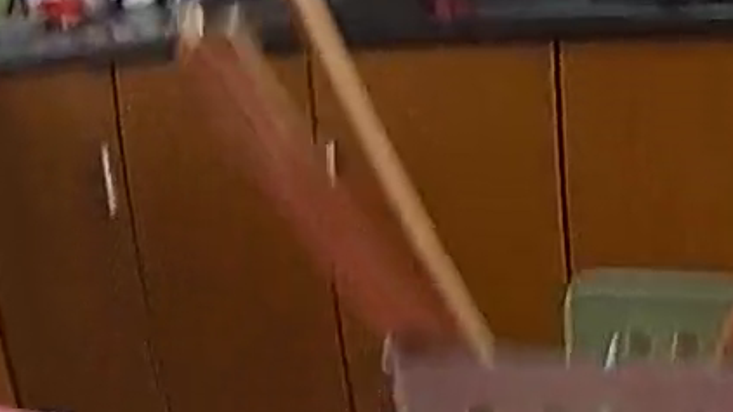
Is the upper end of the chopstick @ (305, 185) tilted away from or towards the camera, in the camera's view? towards
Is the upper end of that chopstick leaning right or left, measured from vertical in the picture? left
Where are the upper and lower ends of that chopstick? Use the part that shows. (189, 11) and (430, 353)
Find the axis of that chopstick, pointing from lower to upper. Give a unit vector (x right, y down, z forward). x=-0.55, y=-0.75, z=-0.36
